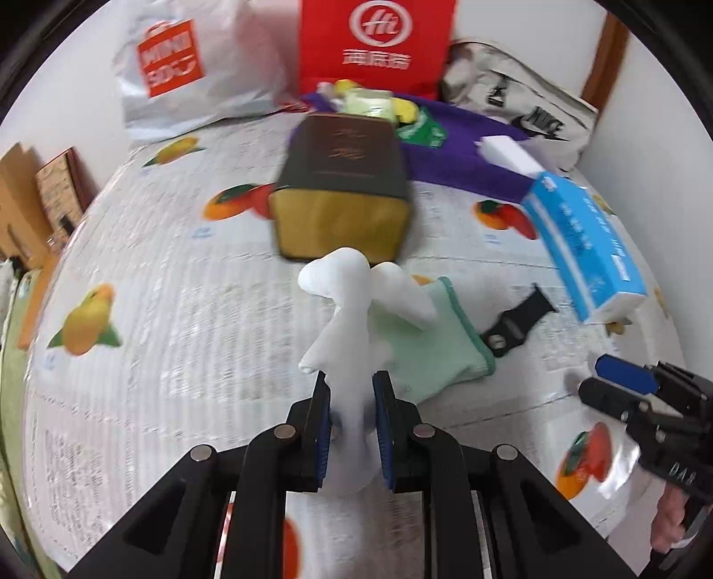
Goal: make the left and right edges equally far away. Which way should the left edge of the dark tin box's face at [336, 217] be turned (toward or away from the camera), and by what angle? Turn it toward the camera by 5°
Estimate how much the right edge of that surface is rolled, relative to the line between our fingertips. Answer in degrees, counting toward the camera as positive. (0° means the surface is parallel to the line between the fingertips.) 2
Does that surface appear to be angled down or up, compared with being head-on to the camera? Down
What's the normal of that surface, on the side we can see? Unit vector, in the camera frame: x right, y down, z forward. x=-0.02, y=0.84, z=-0.55
